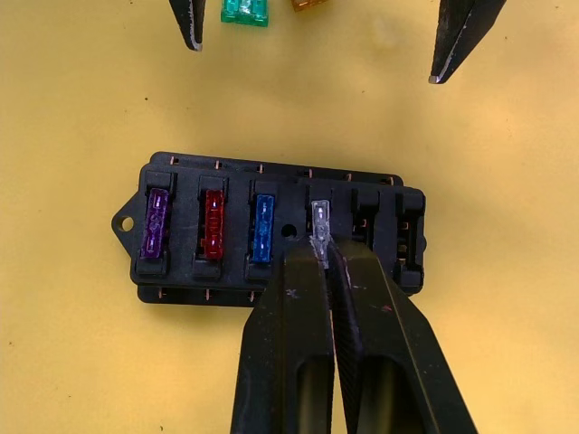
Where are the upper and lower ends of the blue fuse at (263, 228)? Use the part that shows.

(265, 195) and (261, 262)

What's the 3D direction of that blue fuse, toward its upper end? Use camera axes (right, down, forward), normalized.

[0.06, -0.99, 0.14]

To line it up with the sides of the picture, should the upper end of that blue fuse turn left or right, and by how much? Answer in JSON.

{"turn": "left", "degrees": 4}

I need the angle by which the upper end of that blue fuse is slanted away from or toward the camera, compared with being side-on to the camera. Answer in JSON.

{"direction": "away", "degrees": 6}

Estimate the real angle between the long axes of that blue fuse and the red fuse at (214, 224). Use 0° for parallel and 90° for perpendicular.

4 deg

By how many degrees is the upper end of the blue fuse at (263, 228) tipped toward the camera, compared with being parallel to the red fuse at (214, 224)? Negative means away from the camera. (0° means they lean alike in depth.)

-4

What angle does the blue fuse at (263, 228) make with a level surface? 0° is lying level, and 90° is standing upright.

1 deg

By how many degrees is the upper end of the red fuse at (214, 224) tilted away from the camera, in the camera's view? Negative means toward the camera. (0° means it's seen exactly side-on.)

2

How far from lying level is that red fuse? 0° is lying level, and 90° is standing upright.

2 deg

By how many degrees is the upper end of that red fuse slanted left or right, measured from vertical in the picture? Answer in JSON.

{"direction": "right", "degrees": 3}

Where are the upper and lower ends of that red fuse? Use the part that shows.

(215, 190) and (212, 259)

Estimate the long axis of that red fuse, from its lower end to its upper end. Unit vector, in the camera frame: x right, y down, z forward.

[0.03, -1.00, 0.07]

